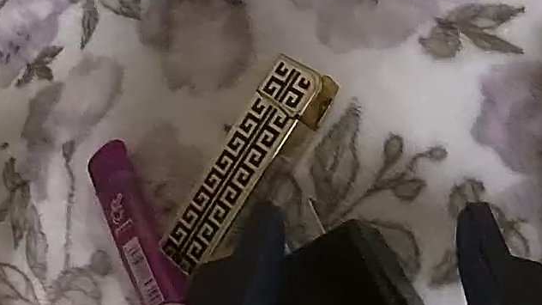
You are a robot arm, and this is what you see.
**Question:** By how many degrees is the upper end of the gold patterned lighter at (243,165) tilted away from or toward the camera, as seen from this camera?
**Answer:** 5° toward.

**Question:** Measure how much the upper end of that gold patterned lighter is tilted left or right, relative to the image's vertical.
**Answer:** 34° right.

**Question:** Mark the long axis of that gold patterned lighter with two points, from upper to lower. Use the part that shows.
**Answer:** (312,64) and (176,267)

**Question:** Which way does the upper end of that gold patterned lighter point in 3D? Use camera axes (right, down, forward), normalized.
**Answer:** [0.56, -0.83, -0.03]

